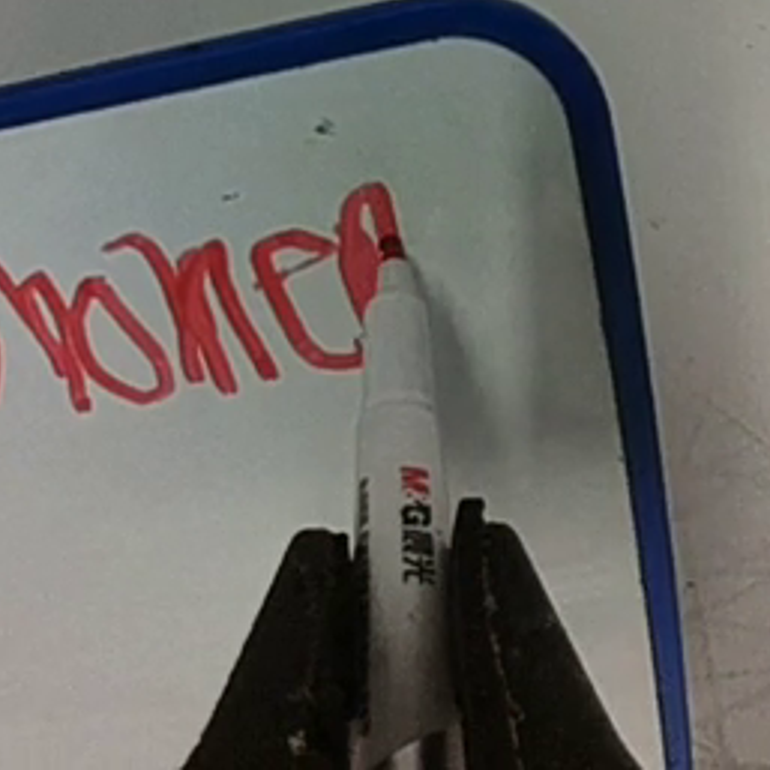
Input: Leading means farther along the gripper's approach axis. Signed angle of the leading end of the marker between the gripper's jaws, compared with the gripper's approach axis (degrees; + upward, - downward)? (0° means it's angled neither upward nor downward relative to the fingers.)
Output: -9
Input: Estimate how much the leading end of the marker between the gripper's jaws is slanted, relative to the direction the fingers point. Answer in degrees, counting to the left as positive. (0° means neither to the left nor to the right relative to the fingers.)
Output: 2
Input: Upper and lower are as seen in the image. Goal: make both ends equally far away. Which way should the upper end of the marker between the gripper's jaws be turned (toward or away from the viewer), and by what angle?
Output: turn it toward the viewer by 52 degrees
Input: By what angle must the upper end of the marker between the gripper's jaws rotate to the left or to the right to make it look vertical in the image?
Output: turn it to the right by 2 degrees
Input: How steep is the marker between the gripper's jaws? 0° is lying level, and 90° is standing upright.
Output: 30 degrees
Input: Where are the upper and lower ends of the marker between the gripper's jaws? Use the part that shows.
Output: (389, 238) and (412, 769)
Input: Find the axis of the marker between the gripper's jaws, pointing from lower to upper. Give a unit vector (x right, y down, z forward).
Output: [-0.02, -0.59, 0.81]
